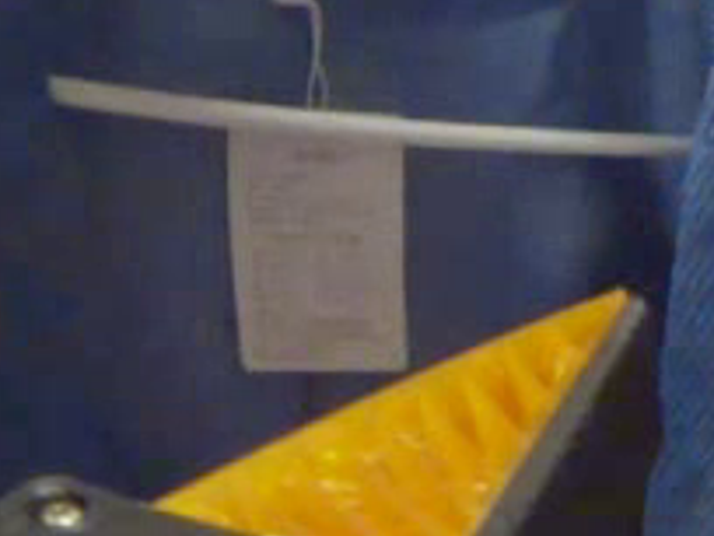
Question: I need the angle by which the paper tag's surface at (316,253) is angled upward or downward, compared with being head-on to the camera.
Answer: 21° down

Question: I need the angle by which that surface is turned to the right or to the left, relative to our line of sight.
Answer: 15° right

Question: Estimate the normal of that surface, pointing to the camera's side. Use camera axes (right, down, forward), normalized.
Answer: [0.28, 0.36, -0.89]

